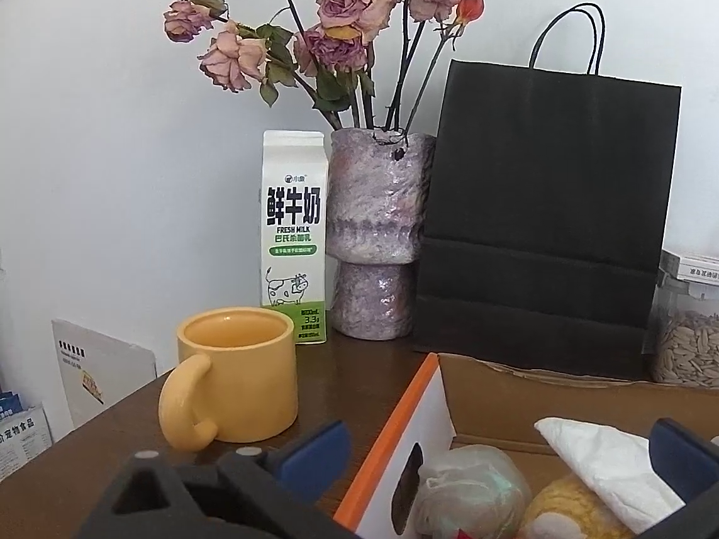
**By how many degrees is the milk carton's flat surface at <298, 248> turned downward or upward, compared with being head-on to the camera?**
9 degrees downward.

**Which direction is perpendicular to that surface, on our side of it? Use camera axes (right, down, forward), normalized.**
[0.26, 0.20, -0.94]

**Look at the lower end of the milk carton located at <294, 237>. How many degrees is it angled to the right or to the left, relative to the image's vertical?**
0 degrees.

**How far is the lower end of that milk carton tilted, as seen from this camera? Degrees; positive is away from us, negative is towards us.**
7

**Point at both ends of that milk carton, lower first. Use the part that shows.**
<297, 344> and <298, 130>

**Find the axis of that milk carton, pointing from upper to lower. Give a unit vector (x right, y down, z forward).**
[-0.01, 0.98, 0.19]

